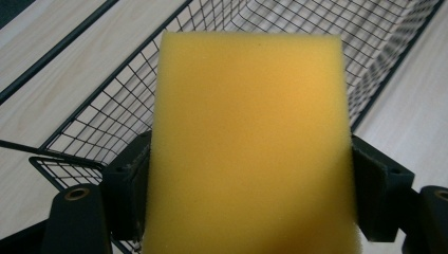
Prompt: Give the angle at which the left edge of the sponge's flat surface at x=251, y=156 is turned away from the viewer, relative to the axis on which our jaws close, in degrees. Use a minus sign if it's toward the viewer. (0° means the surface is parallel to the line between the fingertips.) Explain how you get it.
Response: Normal (right, down, forward): [0.02, -0.14, -0.99]
Line between the fingertips: [1.00, 0.00, 0.00]
Result: -1

